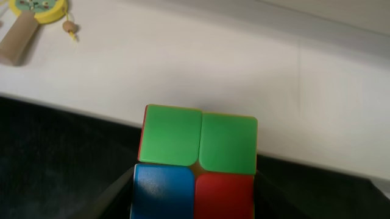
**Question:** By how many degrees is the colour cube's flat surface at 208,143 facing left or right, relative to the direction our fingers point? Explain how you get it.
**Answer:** Normal (right, down, forward): x=0.05, y=-0.22, z=-0.98
Fingers: x=0.01, y=-0.47, z=0.88
Result: Right by 3 degrees

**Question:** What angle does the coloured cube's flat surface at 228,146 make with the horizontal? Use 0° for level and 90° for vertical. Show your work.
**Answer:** Normal (right, down, forward): x=0.05, y=-0.23, z=-0.97
Up: x=0.16, y=-0.37, z=-0.92
Result: 10 degrees

